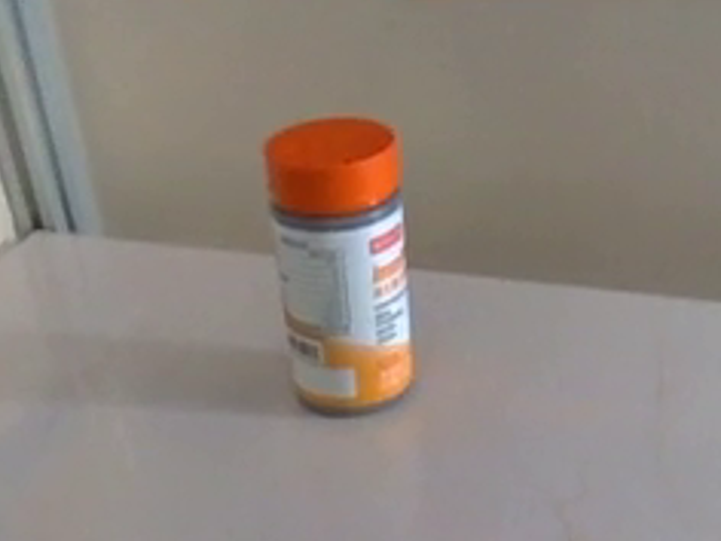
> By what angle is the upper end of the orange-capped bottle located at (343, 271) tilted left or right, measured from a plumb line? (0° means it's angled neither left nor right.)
2° left
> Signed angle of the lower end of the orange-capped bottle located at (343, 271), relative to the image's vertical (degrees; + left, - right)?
-8
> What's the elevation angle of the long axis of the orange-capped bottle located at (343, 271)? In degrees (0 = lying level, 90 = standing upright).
88°
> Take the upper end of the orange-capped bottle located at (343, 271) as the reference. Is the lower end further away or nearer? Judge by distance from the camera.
Further away
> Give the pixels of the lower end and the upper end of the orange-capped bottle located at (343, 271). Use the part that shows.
(361, 411) and (323, 120)
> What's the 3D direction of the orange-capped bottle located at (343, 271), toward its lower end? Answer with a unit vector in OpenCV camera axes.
x=0.12, y=0.90, z=0.41
